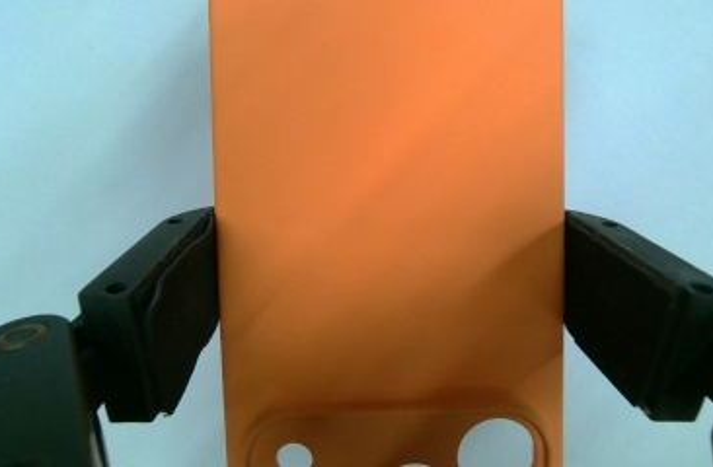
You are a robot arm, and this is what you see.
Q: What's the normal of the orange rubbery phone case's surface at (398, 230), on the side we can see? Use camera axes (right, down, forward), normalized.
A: x=0.01, y=0.05, z=-1.00
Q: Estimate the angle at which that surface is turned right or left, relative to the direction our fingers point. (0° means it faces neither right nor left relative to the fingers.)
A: right by 1 deg
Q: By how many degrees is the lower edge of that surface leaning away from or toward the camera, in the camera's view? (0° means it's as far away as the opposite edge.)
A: away by 2 deg
